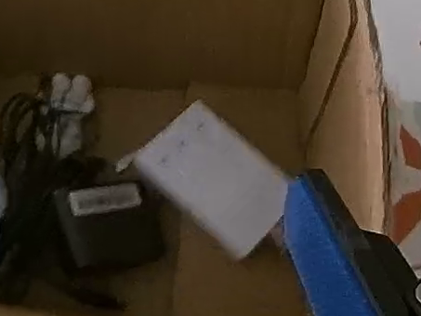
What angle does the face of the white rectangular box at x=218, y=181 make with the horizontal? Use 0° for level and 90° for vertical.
5 deg
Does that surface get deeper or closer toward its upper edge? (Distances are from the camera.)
Deeper
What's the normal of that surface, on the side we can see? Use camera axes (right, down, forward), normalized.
x=0.03, y=-0.26, z=-0.96
